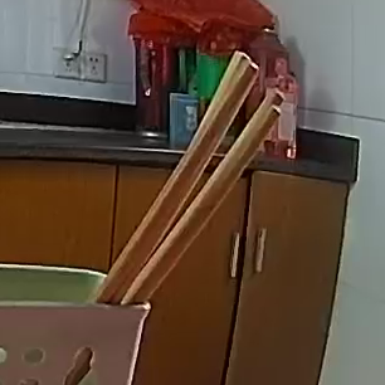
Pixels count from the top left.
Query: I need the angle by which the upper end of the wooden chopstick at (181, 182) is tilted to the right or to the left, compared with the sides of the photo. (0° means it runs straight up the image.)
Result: To the right by 31°.
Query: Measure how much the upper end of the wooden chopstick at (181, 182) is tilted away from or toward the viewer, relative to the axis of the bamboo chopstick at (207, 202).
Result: Toward the viewer by 6°.
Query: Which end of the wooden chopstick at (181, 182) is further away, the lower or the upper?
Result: The lower end.
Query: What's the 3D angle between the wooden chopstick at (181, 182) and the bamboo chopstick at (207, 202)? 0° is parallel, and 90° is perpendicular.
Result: 7°.
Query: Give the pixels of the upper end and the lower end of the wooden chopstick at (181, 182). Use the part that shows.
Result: (252, 59) and (103, 304)
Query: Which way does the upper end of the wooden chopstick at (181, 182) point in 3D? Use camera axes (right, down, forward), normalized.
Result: x=0.55, y=-0.82, z=-0.18
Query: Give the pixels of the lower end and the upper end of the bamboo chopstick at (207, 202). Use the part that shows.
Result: (128, 307) and (280, 95)
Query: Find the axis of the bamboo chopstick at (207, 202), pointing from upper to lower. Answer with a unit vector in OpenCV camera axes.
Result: x=-0.61, y=0.79, z=0.08
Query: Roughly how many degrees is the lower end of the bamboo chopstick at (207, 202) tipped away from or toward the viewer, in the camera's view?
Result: Away from the viewer by 4°.
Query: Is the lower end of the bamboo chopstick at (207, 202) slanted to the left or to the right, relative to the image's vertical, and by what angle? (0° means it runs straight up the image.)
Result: To the left by 36°.
